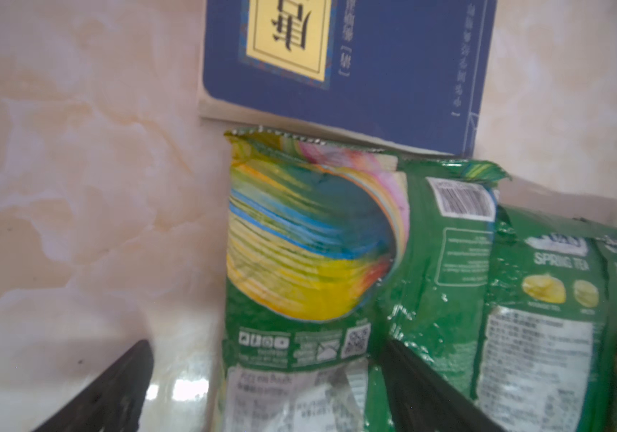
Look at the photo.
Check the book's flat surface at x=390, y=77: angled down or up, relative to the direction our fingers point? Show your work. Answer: Normal (right, down, forward): x=0.47, y=0.12, z=-0.87
Fingers: x=-0.16, y=-0.45, z=0.88
Result: up
